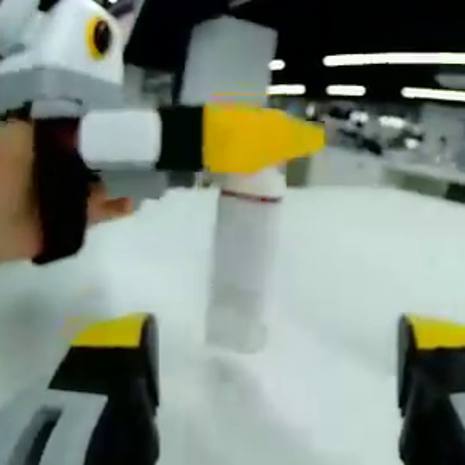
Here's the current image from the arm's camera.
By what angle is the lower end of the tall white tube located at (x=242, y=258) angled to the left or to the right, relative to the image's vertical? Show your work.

Ends: lower (x=234, y=350); upper (x=252, y=166)
Result: left by 6°

